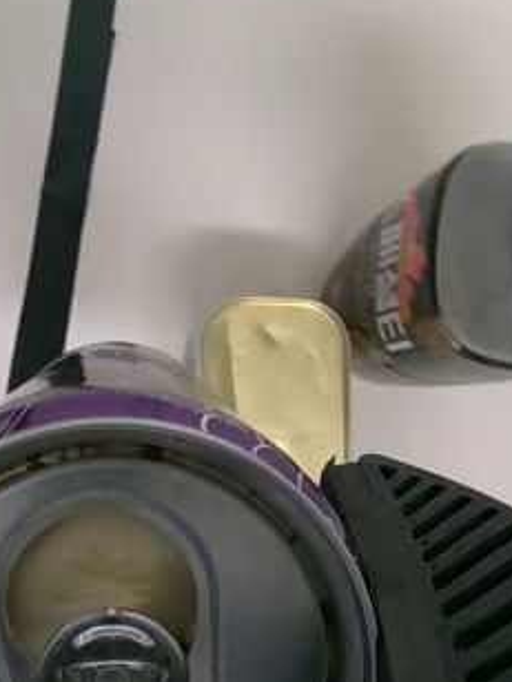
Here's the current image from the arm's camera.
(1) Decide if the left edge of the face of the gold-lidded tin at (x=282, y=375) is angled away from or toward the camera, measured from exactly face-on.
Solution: toward the camera
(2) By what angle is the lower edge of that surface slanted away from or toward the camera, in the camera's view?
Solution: toward the camera by 4°
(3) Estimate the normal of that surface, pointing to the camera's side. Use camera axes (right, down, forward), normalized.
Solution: x=0.18, y=-0.10, z=-0.98
